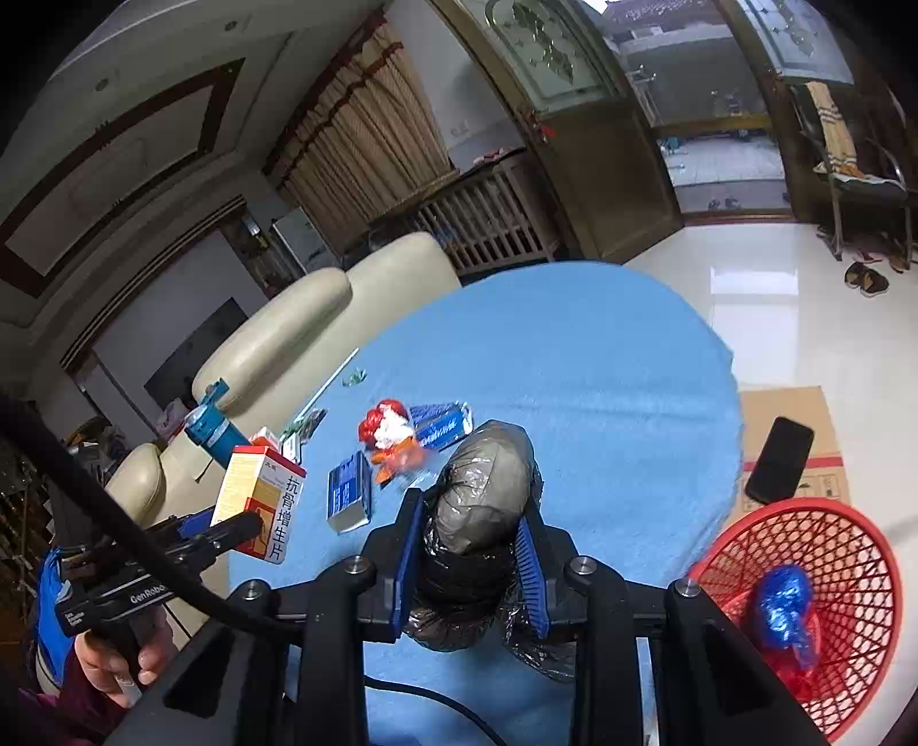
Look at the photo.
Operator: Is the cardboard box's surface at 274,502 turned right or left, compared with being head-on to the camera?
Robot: Right
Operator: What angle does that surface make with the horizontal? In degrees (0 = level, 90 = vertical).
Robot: 79 deg
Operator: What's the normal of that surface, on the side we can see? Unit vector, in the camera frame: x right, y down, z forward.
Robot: [0.93, -0.10, -0.36]
